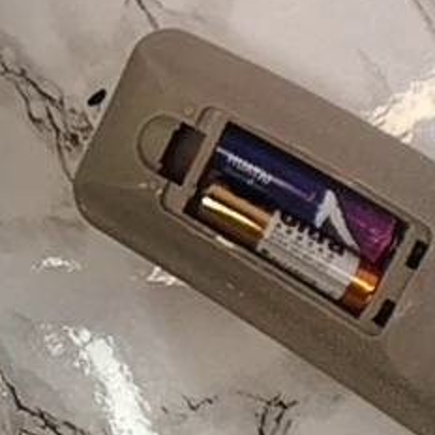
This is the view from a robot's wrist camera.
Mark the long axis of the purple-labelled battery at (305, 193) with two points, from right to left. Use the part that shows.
(393, 241) and (217, 146)
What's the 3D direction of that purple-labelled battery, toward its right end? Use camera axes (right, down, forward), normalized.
[0.88, 0.47, -0.10]
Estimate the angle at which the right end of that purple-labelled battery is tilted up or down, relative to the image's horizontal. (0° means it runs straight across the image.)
down by 28°
